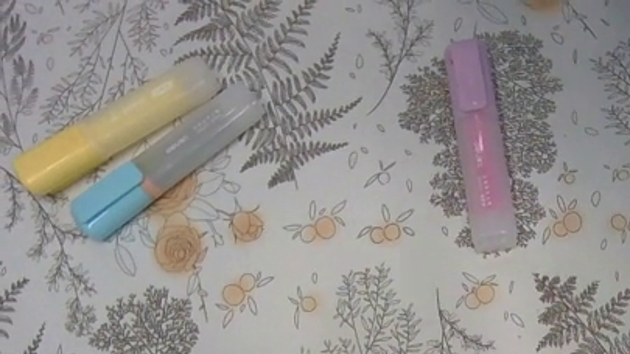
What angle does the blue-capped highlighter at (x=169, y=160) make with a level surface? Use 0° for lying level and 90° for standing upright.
3 degrees
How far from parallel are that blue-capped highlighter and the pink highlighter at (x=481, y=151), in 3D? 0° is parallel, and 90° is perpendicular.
57 degrees
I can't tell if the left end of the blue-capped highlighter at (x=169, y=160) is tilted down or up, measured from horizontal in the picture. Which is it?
down
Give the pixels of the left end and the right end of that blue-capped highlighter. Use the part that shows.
(x=80, y=229) and (x=255, y=94)
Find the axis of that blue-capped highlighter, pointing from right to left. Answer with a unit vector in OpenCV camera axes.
[-0.78, 0.62, -0.09]
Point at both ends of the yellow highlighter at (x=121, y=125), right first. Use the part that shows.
(x=211, y=71) and (x=23, y=184)
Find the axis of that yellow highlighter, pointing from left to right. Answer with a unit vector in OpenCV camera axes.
[0.84, -0.55, 0.03]
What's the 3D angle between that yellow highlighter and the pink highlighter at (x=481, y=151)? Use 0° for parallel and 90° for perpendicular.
64 degrees
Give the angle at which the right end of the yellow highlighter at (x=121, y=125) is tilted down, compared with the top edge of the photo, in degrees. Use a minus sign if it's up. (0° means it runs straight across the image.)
-31
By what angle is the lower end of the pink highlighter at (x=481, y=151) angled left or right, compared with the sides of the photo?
right by 9 degrees
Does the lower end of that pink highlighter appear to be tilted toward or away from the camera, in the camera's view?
toward the camera
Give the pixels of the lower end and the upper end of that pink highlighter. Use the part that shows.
(x=496, y=251) and (x=463, y=40)
